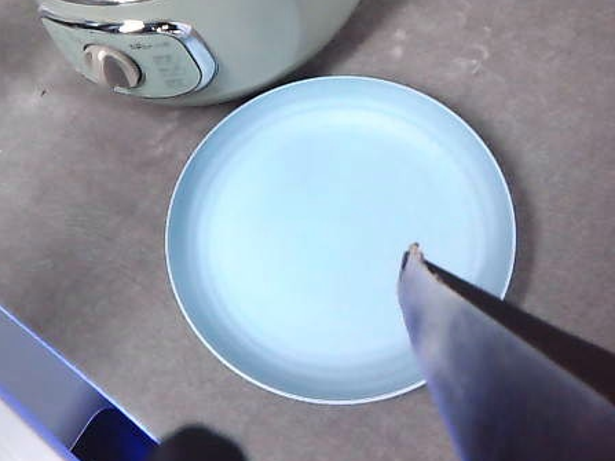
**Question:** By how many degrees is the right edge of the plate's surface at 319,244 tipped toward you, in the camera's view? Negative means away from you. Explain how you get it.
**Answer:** Normal (right, down, forward): [-0.17, -0.32, -0.93]
Result: 9

